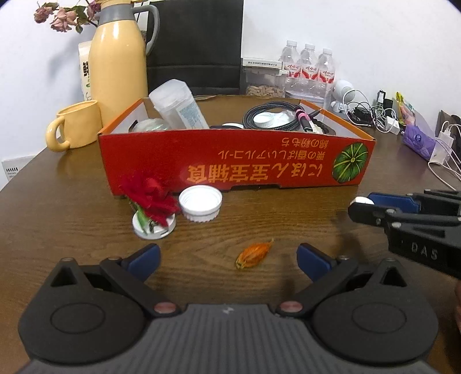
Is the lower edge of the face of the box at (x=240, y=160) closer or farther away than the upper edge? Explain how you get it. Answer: Normal (right, down, forward): [0.19, 0.59, -0.79]
Result: farther away
